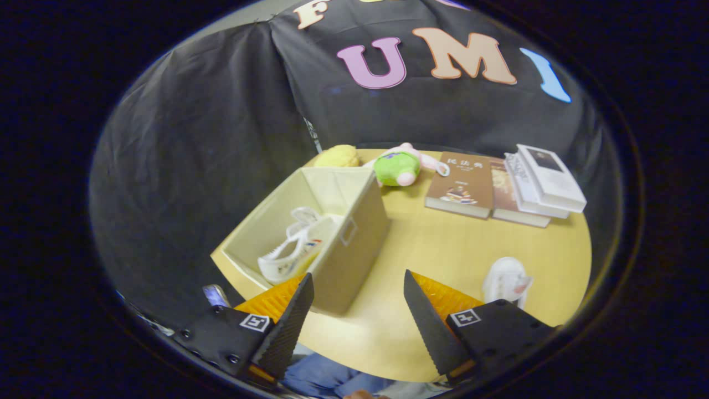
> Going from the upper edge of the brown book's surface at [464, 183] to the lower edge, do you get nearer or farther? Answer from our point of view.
Nearer
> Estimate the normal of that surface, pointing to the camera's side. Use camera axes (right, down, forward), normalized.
[-0.27, -0.72, -0.64]
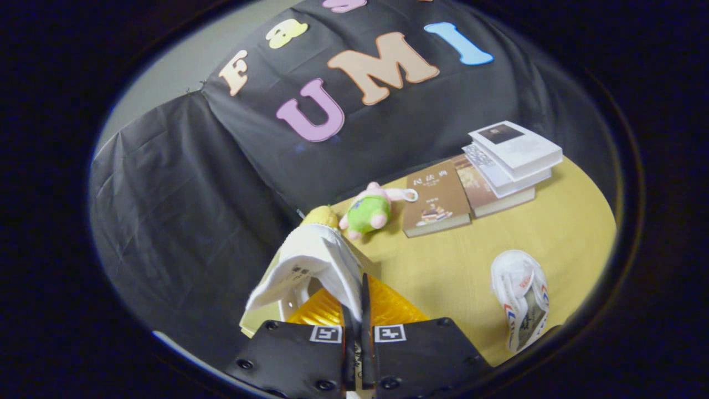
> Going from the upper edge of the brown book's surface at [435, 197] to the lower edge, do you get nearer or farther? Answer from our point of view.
Nearer
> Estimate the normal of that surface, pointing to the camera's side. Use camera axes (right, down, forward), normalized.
[-0.54, -0.72, -0.45]
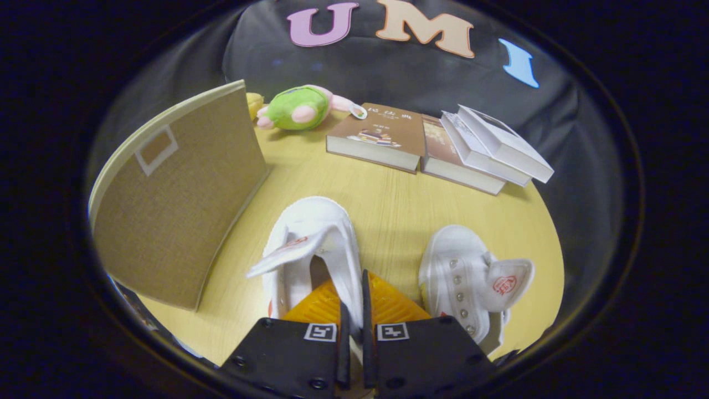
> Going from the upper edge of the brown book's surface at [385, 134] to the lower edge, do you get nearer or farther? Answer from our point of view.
Nearer
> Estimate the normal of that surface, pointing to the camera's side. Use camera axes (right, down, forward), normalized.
[0.08, -0.63, -0.78]
